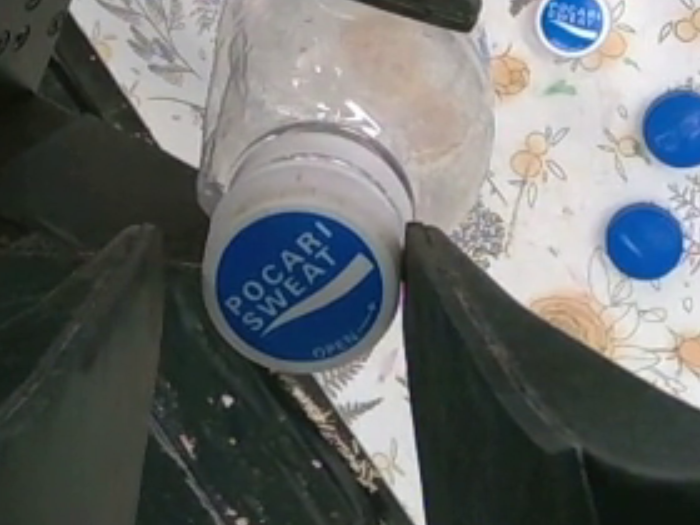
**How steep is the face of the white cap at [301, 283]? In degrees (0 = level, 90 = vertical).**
14°

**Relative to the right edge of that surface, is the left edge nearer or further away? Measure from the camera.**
further away

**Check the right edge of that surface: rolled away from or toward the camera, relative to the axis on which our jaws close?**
toward

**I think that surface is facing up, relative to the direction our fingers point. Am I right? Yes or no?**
yes

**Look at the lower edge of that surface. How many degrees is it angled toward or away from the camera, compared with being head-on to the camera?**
away by 27°

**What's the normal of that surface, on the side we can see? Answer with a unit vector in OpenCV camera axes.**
(-0.12, 0.44, -0.89)

